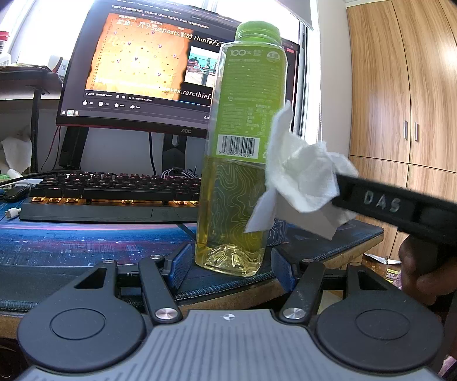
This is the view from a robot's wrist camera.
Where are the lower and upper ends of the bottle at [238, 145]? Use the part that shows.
[215, 272] and [261, 21]
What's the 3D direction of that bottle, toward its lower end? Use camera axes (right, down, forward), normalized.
[-0.17, 0.97, 0.16]
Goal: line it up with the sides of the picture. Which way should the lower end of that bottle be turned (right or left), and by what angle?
Turn it right by 10 degrees.
